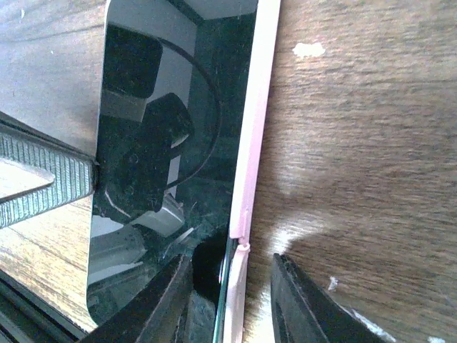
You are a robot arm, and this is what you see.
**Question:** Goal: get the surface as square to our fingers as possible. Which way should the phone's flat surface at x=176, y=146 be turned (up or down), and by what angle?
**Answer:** turn it 22° down

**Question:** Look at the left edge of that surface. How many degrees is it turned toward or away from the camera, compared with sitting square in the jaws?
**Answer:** 30° away

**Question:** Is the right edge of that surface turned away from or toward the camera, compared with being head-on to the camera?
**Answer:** toward

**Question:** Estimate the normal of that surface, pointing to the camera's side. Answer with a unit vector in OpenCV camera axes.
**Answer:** (-0.51, 0.04, -0.86)

